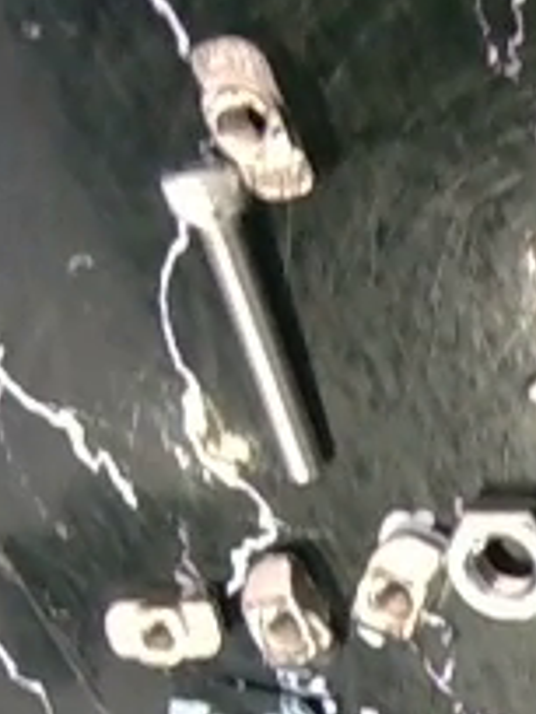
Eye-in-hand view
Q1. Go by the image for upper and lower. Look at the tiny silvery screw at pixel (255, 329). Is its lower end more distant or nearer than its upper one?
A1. More distant

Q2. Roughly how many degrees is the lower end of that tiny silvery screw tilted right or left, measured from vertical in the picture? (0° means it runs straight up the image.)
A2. 20° right

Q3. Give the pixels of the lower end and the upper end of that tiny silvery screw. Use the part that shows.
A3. (310, 482) and (196, 165)

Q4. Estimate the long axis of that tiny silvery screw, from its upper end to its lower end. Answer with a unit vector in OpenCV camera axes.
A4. x=0.29, y=0.93, z=0.22

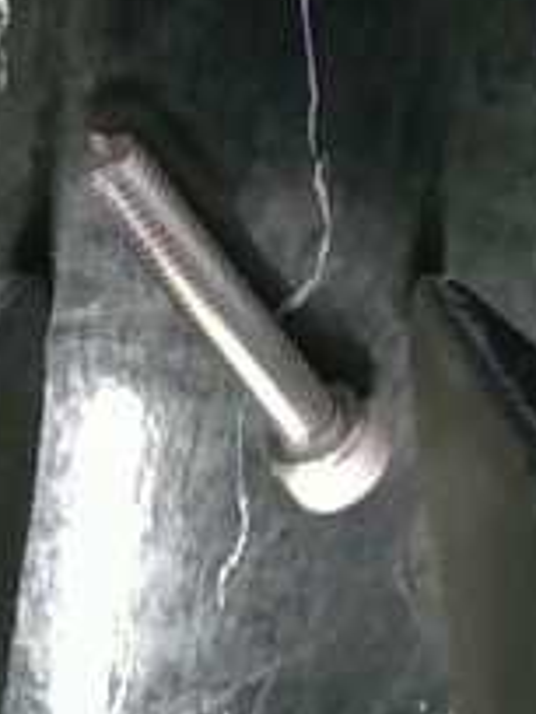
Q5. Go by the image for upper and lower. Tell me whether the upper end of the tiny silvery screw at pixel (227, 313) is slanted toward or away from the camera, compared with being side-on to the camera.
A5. Toward the camera

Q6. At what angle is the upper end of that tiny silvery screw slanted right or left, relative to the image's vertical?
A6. 37° left

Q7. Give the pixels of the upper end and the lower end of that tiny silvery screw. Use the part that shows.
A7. (93, 137) and (365, 494)

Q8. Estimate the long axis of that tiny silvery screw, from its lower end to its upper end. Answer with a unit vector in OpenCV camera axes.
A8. x=-0.53, y=-0.70, z=-0.48

